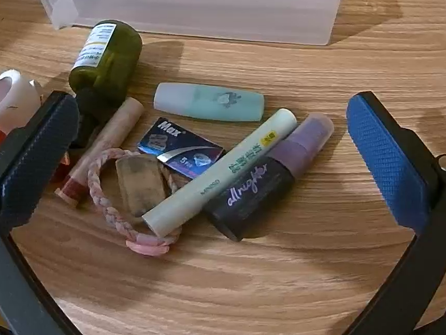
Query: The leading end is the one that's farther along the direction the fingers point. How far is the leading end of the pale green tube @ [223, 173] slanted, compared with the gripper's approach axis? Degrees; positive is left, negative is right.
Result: -48
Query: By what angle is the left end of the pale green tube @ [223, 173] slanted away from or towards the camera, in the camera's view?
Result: towards the camera by 21°
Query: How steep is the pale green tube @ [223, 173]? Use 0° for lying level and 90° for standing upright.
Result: 6°
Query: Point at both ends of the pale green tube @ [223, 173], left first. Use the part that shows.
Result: [151, 229] and [290, 111]
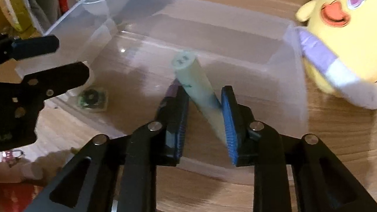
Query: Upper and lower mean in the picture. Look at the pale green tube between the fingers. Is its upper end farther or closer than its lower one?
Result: closer
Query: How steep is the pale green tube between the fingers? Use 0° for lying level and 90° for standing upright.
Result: 60°
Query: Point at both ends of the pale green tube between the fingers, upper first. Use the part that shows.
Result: [178, 52] and [229, 143]
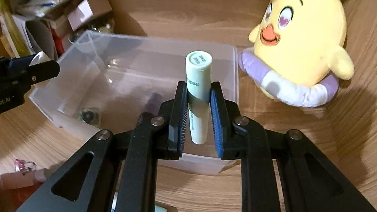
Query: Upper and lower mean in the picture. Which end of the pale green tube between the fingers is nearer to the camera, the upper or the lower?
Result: the upper end
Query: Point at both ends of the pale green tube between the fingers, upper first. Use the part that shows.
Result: [198, 50] and [200, 144]
